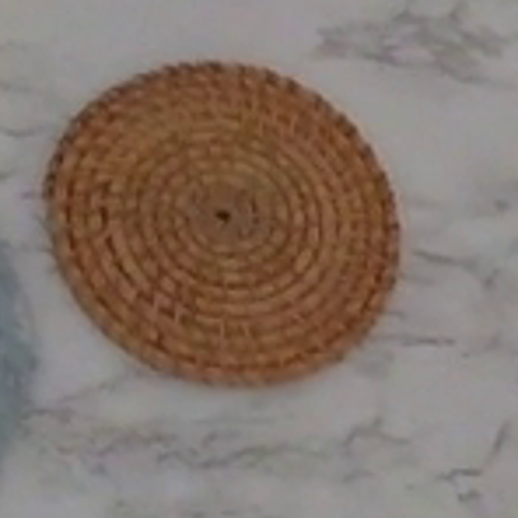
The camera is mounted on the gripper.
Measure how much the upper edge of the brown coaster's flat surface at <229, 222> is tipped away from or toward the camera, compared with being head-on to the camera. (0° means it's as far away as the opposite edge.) 27 degrees away from the camera
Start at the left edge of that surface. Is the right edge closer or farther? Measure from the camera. farther
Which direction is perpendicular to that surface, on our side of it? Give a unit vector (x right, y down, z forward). [0.24, -0.42, -0.88]
